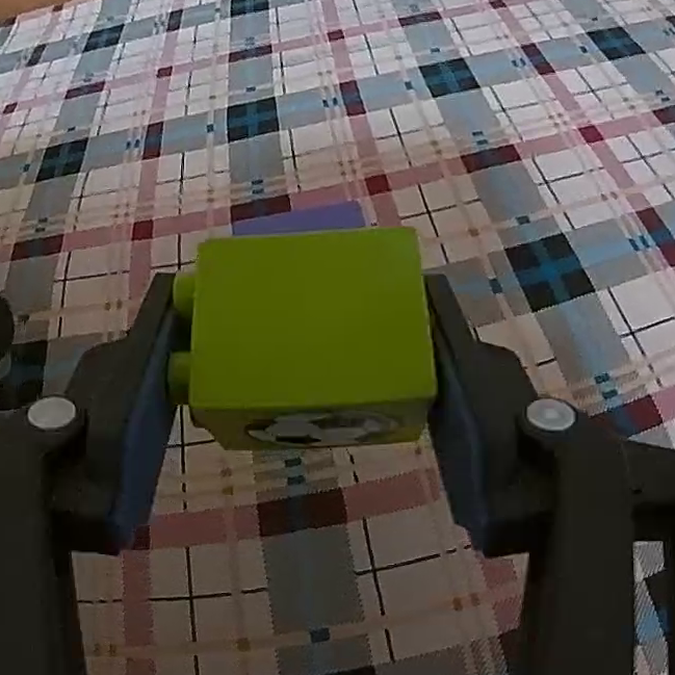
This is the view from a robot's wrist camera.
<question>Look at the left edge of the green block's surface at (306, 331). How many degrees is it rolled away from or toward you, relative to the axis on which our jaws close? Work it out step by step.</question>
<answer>Normal (right, down, forward): (0.02, -0.37, -0.93)
Line between the fingertips: (1.00, -0.01, 0.07)
Result: Away from me by 3°.</answer>
